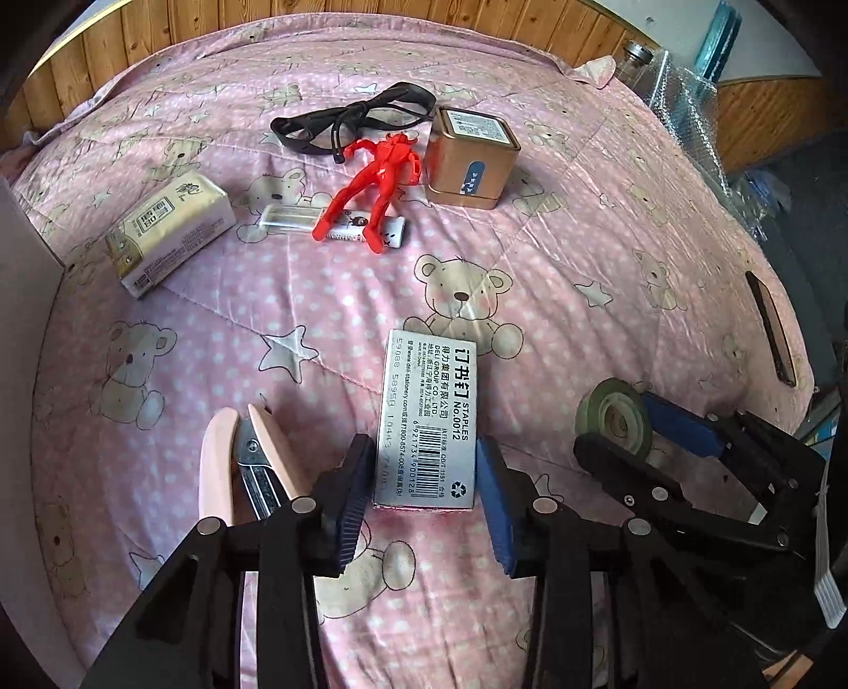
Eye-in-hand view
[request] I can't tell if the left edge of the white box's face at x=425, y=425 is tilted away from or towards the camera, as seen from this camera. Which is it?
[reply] towards
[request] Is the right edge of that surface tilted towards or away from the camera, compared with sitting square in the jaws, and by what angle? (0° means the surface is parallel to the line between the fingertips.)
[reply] 9 degrees away
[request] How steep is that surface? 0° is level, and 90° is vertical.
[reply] 1 degree
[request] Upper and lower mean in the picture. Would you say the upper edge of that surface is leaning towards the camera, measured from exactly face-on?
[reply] nope
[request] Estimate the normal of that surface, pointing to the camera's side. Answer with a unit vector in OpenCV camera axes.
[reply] [0.18, -0.42, -0.89]
